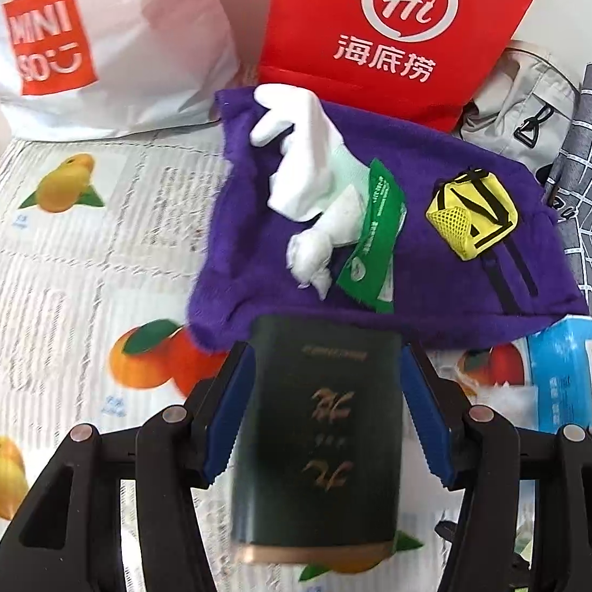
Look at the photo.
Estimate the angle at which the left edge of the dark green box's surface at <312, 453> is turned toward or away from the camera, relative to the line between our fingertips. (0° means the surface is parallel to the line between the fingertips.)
toward by 14 degrees
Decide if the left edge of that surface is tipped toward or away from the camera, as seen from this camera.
toward
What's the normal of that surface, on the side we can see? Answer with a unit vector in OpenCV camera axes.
[0.18, -0.38, -0.91]
